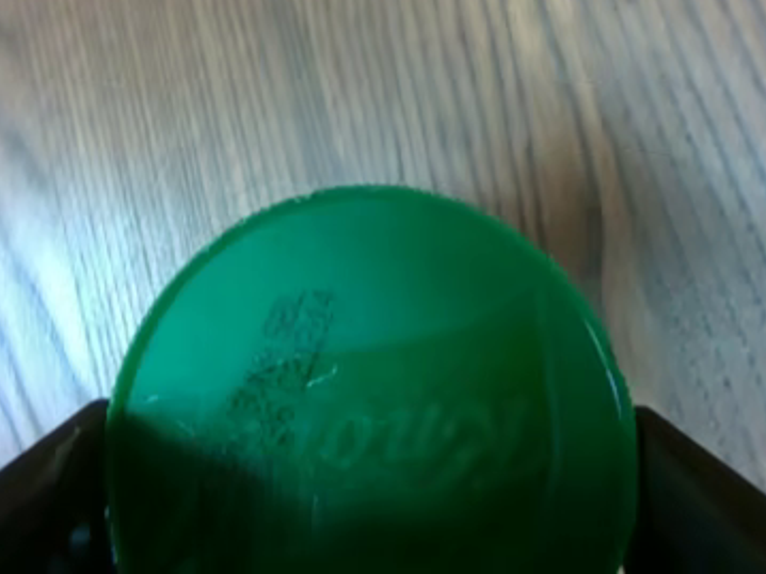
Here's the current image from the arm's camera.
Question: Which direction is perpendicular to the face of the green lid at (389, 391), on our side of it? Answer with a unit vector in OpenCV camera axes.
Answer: (-0.05, -0.01, -1.00)

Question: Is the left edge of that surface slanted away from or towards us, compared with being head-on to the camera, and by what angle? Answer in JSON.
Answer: {"direction": "away", "degrees": 2}

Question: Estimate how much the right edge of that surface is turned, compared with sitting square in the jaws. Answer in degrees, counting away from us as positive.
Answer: -2

